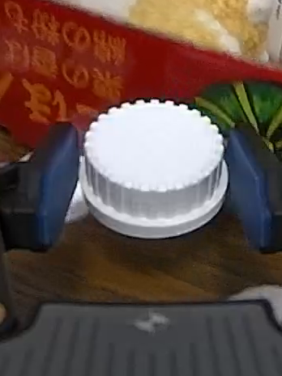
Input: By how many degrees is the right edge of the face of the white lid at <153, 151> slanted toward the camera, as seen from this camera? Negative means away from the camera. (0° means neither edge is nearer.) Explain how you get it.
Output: Normal (right, down, forward): [-0.03, -0.68, -0.73]
Result: 2
